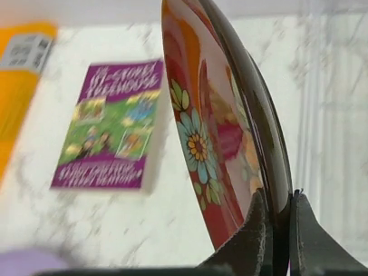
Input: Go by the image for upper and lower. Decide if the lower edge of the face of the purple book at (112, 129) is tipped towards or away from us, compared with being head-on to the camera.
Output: towards
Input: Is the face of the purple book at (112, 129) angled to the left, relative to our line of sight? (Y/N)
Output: Y
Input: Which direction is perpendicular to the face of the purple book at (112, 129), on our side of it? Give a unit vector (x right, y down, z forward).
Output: x=-0.38, y=-0.41, z=-0.83
